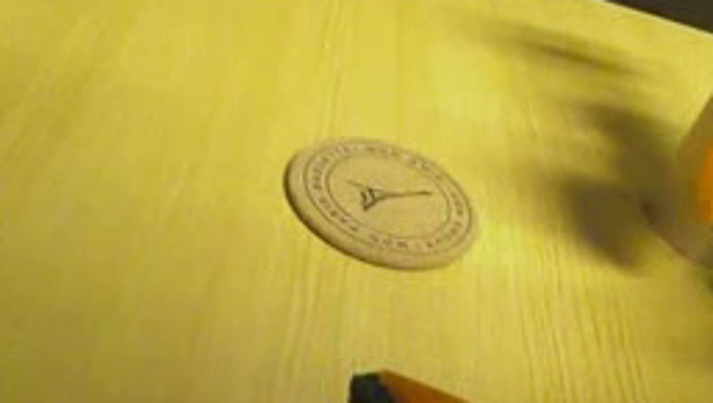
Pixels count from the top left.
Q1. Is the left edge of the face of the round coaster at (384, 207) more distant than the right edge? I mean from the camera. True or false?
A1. false

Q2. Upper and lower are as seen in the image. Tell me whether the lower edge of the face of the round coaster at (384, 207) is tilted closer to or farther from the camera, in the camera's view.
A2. closer

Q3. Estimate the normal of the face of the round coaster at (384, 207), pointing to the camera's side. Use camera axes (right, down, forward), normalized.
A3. (0.33, -0.71, -0.62)

